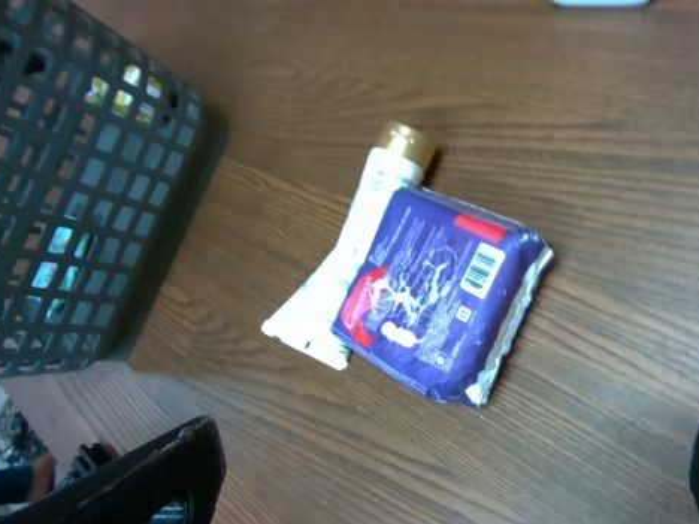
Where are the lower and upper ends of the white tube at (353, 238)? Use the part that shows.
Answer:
(293, 349) and (412, 129)
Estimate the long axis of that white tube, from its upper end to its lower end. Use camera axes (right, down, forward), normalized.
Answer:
[-0.46, 0.87, 0.19]
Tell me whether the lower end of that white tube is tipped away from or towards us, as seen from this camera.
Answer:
Away
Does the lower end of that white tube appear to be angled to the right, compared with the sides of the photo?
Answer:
No
